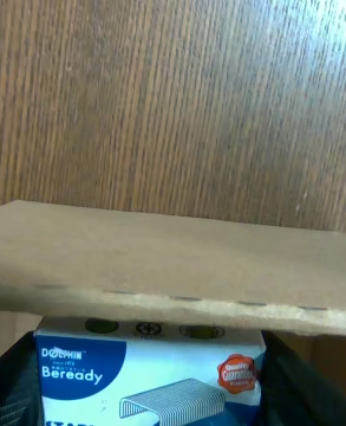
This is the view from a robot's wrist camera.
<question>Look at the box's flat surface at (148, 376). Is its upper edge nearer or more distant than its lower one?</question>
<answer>Nearer.</answer>
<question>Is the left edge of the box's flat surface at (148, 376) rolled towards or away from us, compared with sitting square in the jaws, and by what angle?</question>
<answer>1° away.</answer>
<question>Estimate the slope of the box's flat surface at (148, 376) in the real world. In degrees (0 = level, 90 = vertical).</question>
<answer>6°.</answer>
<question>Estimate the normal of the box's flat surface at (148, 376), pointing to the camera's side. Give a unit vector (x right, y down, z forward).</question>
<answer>x=0.04, y=0.18, z=-0.98</answer>
